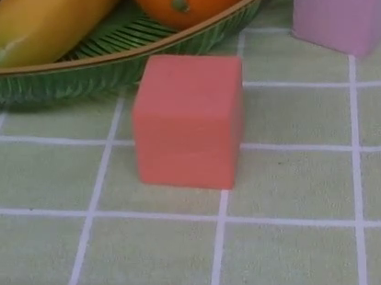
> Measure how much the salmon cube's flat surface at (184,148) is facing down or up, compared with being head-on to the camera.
43° down.
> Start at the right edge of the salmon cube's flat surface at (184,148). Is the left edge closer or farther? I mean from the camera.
Farther.
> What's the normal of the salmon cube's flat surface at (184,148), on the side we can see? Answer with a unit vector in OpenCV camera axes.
[-0.14, 0.66, -0.73]
